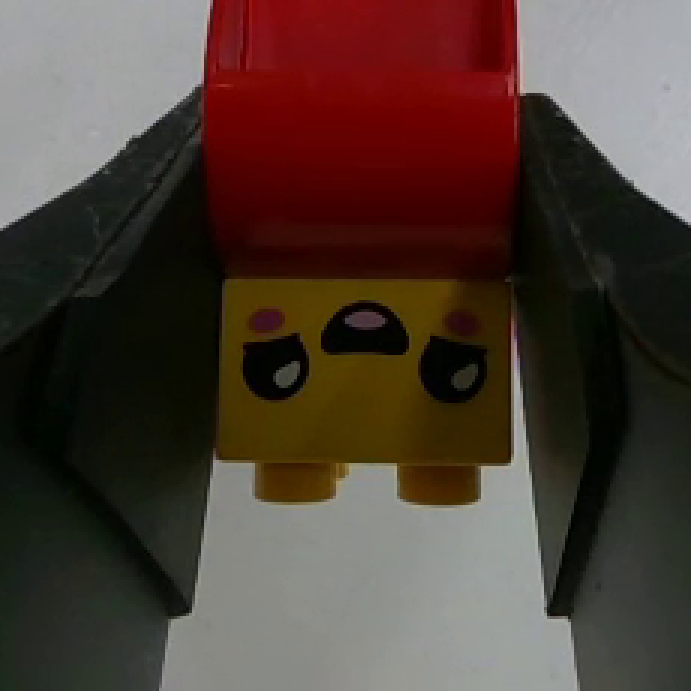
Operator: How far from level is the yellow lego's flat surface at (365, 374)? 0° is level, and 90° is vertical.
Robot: 11°
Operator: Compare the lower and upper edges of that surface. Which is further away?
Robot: The lower edge
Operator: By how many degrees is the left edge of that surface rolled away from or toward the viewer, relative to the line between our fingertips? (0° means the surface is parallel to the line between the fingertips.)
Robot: Away from the viewer by 1°
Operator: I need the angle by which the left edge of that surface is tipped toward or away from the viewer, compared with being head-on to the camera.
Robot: Away from the viewer by 4°
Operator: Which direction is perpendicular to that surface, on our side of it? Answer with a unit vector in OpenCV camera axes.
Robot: (-0.08, 0.21, -0.97)
